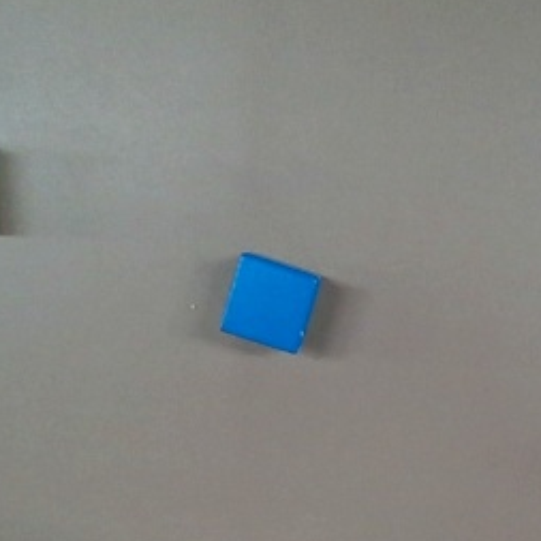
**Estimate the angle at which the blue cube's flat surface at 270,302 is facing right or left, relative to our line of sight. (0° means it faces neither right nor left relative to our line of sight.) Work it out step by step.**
Normal (right, down, forward): [-0.13, -0.01, -0.99]
Result: 8 degrees left

